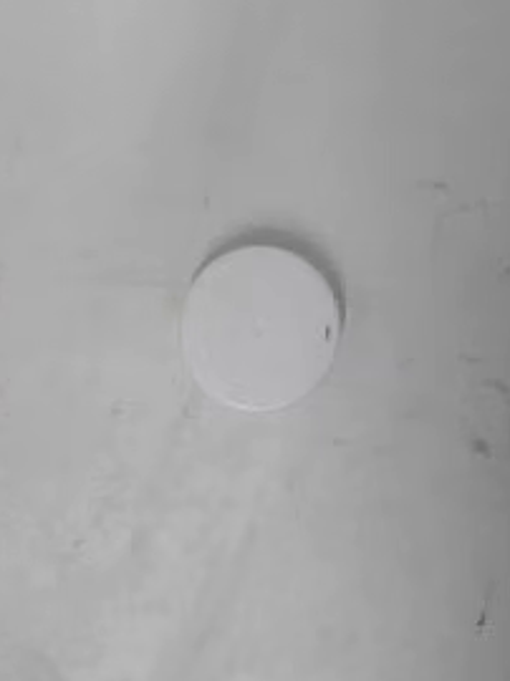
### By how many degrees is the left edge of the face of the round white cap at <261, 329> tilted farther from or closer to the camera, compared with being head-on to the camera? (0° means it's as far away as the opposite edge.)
3 deg farther from the camera

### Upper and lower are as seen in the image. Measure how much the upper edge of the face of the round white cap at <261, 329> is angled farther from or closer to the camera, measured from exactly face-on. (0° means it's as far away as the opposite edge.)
4 deg closer to the camera

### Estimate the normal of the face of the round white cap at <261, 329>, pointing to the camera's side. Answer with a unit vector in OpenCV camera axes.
x=-0.06, y=0.08, z=-1.00

